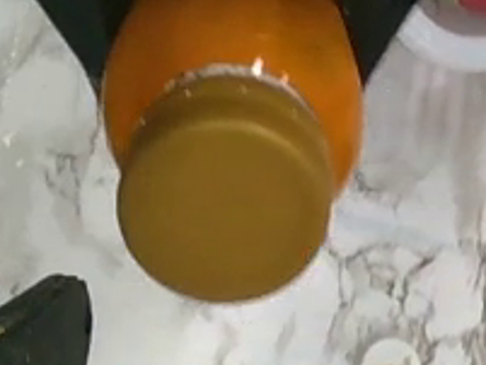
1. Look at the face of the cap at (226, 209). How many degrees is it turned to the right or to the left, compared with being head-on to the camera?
4° left
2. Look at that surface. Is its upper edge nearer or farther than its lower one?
nearer
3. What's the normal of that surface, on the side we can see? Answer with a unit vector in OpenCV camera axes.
x=-0.05, y=0.42, z=-0.91
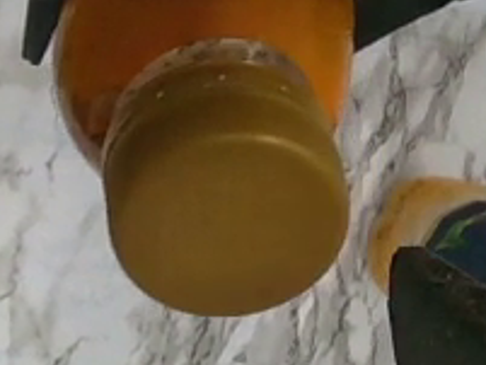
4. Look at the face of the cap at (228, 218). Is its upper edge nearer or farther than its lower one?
nearer
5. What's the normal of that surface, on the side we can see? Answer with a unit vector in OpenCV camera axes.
x=0.11, y=0.55, z=-0.83
